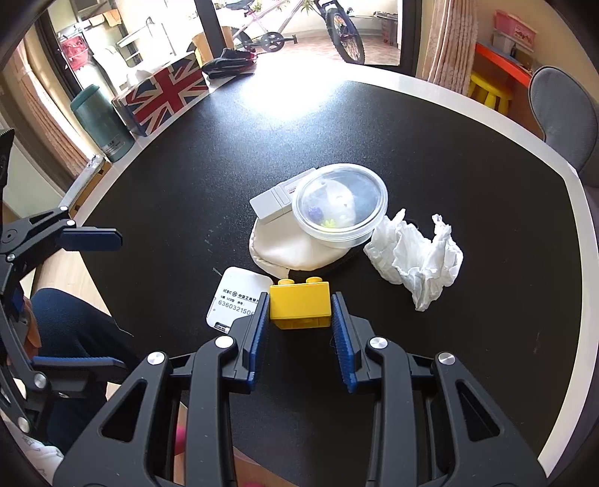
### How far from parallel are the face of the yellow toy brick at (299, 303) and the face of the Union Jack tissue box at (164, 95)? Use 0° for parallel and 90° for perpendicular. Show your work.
Normal (right, down, forward): x=-0.13, y=-0.47, z=-0.87
Other normal: x=0.81, y=0.46, z=-0.36
Result: 90°.

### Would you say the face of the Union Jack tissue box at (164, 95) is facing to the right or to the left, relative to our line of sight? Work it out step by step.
Normal (right, down, forward): x=0.81, y=0.46, z=-0.36
Result: Right.

